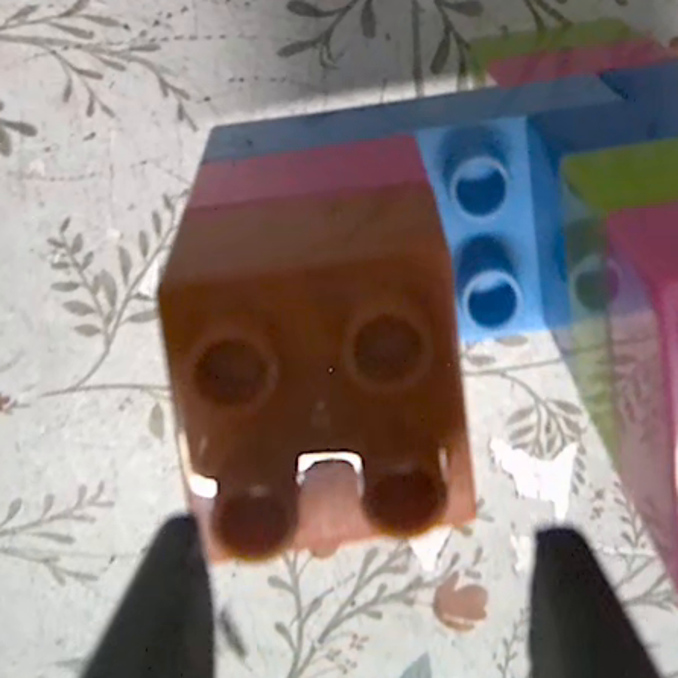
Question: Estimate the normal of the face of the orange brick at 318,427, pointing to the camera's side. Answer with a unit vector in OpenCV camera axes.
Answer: (0.03, 0.33, -0.95)

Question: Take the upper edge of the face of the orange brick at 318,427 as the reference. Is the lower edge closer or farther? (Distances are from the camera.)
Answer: Farther.

